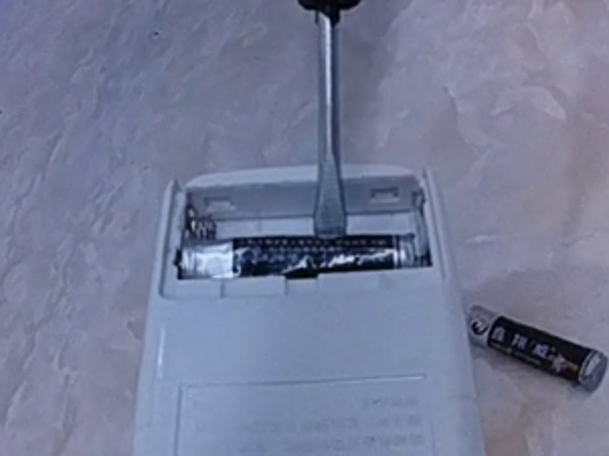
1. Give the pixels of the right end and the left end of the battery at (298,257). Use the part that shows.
(419,249) and (177,263)
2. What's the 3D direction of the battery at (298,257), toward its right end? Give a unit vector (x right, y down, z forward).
(1.00, -0.06, 0.02)
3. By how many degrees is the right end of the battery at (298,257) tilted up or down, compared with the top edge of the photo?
Up by 3 deg
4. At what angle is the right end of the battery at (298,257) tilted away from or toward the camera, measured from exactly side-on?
Away from the camera by 1 deg
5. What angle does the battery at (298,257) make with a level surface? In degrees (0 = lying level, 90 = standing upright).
32 deg
